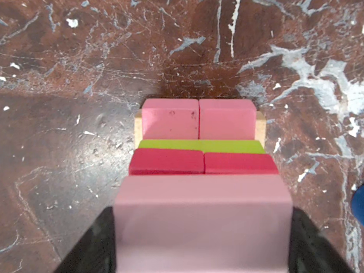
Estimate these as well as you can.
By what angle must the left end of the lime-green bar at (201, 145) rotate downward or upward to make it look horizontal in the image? turn it 2 degrees down
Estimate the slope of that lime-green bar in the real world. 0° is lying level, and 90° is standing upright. 5 degrees
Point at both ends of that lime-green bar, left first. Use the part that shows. (138, 143) and (264, 147)
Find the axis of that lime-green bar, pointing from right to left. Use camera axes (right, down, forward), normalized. [-0.99, -0.04, 0.10]
